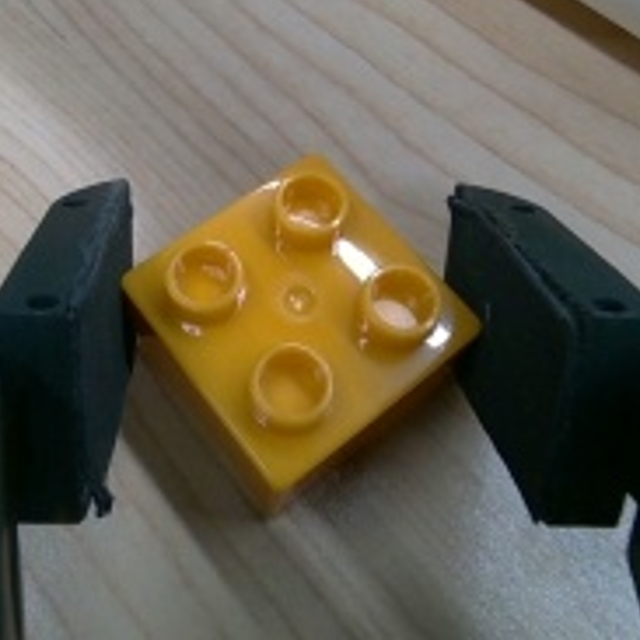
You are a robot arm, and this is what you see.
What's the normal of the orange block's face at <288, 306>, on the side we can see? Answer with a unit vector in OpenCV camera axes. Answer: x=0.12, y=-0.39, z=-0.91
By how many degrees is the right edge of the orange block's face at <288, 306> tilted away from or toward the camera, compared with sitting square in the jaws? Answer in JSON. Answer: {"direction": "none", "degrees": 0}
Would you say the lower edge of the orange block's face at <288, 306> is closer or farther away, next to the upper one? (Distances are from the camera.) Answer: Closer
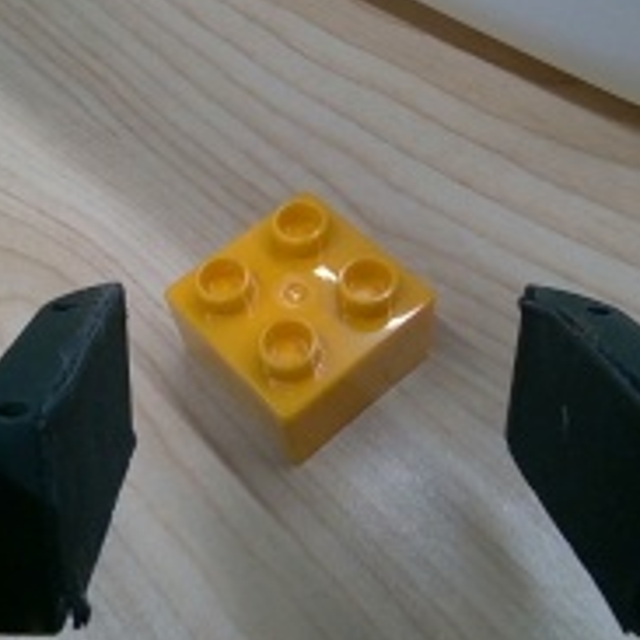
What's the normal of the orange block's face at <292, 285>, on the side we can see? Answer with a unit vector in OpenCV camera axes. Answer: x=-0.02, y=-0.52, z=-0.85
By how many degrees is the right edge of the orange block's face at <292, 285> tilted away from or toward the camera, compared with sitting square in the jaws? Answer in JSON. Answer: {"direction": "toward", "degrees": 6}
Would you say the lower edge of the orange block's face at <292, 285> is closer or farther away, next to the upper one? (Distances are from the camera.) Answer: Closer
